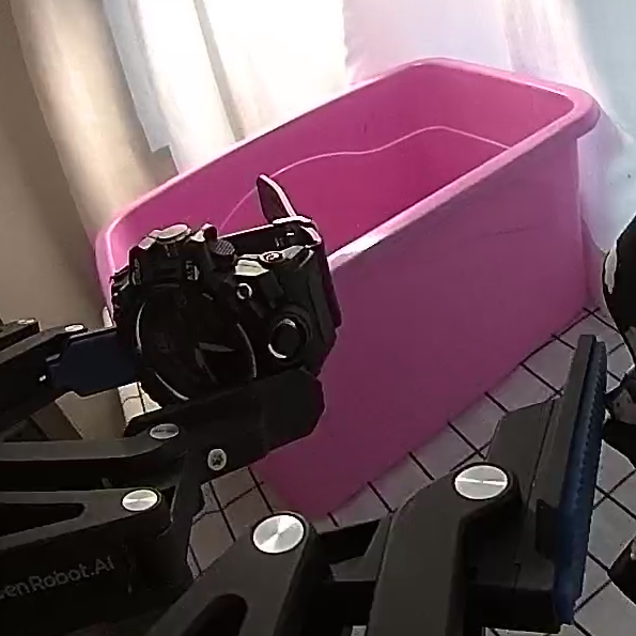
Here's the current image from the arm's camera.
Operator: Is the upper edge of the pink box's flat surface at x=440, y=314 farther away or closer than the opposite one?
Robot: closer
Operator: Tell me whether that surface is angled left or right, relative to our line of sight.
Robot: right
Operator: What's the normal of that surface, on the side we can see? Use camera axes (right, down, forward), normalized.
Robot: x=0.48, y=0.50, z=-0.72
